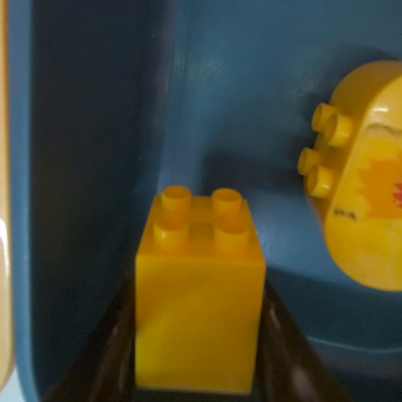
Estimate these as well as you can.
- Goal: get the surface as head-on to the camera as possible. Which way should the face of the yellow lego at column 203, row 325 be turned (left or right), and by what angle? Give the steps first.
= Normal (right, down, forward): x=-0.04, y=0.39, z=-0.92
Result: Turn it right by 3°.
